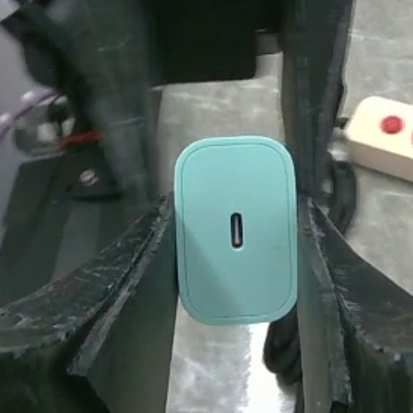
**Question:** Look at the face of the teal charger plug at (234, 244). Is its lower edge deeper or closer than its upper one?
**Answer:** Deeper.

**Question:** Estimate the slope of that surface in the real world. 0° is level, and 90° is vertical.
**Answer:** 42°.

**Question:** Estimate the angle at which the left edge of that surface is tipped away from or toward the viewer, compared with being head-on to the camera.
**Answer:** 0°.

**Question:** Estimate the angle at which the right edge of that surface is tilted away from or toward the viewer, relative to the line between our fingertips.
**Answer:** 3° away.

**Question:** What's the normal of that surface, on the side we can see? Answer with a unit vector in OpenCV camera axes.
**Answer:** [-0.04, 0.13, -0.99]

